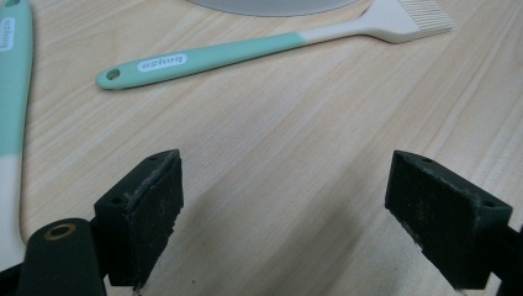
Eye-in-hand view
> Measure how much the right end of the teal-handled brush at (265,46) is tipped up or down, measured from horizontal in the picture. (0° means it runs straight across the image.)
Up by 11 deg
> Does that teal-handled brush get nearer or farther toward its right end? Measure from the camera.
Farther
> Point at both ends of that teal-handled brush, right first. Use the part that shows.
(454,8) and (96,81)
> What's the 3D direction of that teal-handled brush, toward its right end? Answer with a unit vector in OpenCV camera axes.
[0.95, -0.26, 0.17]
